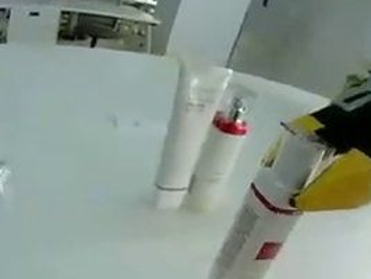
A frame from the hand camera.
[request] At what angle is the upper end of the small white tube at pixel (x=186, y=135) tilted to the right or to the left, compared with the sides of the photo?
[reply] Right by 17°
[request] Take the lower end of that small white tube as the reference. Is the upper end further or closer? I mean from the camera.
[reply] Closer
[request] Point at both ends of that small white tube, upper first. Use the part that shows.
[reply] (x=209, y=63) and (x=164, y=208)
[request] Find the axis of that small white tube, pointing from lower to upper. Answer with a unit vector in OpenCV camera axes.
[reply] x=0.27, y=-0.87, z=-0.41
